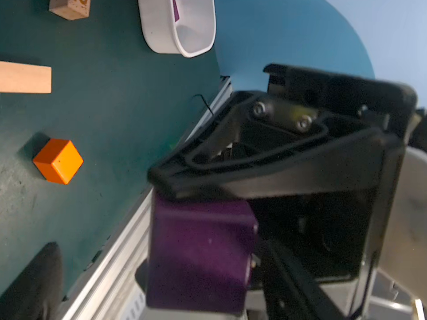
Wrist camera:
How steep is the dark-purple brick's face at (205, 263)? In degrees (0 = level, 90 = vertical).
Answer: 61 deg.
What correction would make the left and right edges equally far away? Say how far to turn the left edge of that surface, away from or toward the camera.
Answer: Turn it 6 deg away from the camera.
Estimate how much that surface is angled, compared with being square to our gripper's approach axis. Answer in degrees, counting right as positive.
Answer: -2
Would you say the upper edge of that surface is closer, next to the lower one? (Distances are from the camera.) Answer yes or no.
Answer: Yes.
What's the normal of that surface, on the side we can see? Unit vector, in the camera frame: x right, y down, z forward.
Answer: (0.12, 0.28, -0.95)
